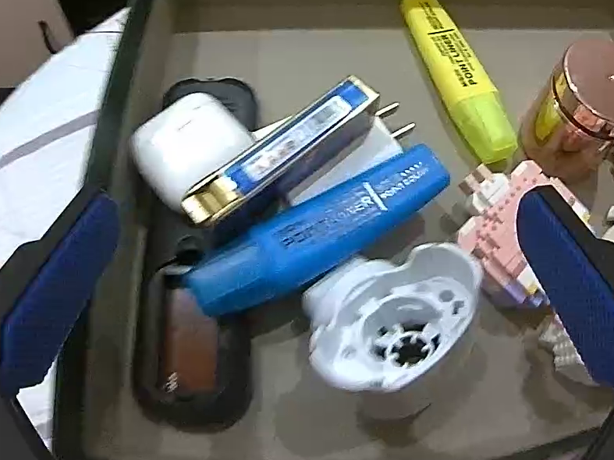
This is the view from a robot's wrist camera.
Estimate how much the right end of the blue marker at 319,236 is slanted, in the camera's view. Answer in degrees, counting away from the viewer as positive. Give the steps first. Ends: right 439,158; left 194,304
Axis, left to right (right, down, forward): (0.85, -0.51, 0.11)
Result: 8
